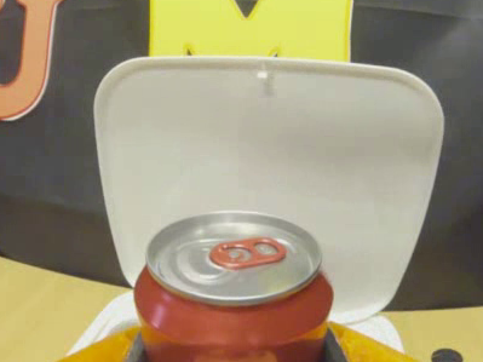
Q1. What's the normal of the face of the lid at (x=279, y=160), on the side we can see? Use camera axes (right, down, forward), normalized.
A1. [-0.14, 0.37, -0.92]

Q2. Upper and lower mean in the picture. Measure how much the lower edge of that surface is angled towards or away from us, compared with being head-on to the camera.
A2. 18° away from us.

